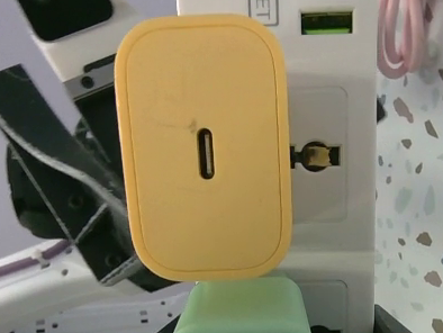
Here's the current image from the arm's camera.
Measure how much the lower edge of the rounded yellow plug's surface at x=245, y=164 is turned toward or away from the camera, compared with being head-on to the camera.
Toward by 3 degrees
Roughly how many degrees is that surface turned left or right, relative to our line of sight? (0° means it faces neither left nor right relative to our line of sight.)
Left by 2 degrees
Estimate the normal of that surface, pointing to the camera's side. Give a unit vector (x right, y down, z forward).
[-0.09, -0.05, -0.99]
